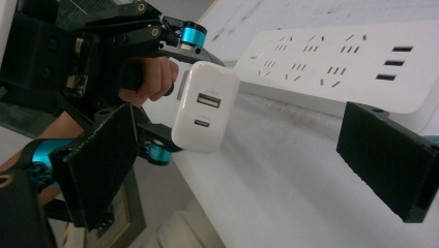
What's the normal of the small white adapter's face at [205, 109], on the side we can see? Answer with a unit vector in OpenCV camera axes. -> x=0.11, y=0.19, z=-0.97
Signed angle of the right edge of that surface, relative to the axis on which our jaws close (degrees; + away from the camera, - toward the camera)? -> 6
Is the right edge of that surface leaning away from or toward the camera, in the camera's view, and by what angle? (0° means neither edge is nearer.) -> 3° away
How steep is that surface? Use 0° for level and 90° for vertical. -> 65°
